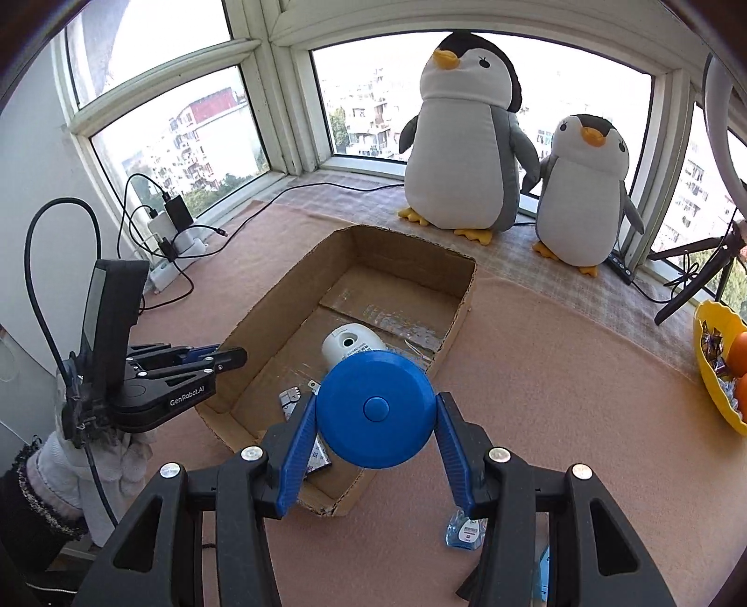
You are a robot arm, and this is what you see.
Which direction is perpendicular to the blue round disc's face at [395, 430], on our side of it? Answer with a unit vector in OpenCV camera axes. x=-0.05, y=-0.26, z=-0.96
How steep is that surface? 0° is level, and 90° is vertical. 27 degrees
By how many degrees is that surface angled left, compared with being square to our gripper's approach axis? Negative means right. 3
